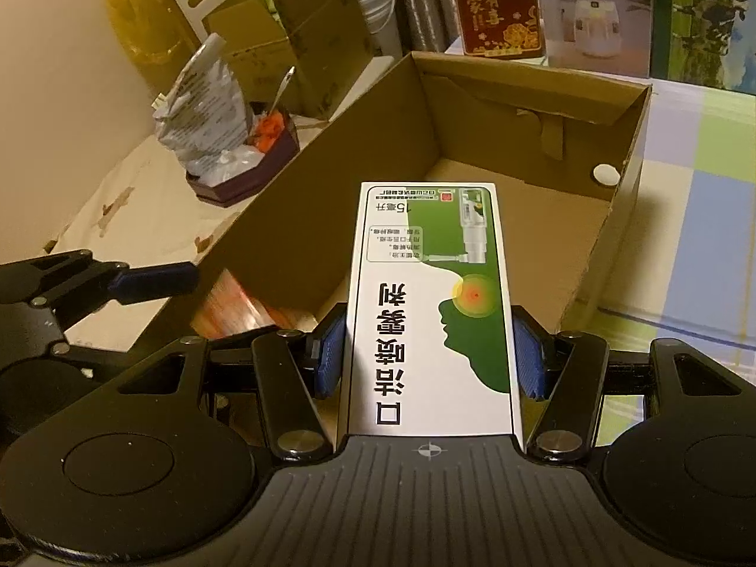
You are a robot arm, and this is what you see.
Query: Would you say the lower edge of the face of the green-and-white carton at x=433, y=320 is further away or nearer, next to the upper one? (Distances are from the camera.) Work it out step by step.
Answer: Normal (right, down, forward): [-0.09, -0.49, -0.87]
Result: Nearer.
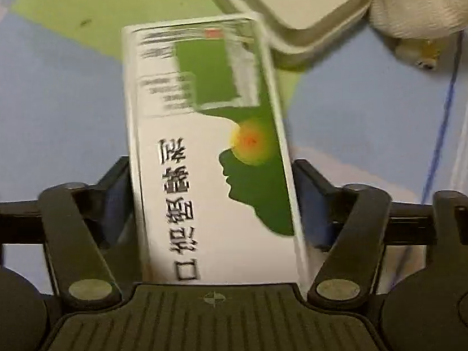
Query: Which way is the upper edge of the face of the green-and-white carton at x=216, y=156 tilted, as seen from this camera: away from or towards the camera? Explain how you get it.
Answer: Normal (right, down, forward): [0.05, -0.27, -0.96]
Result: Away.
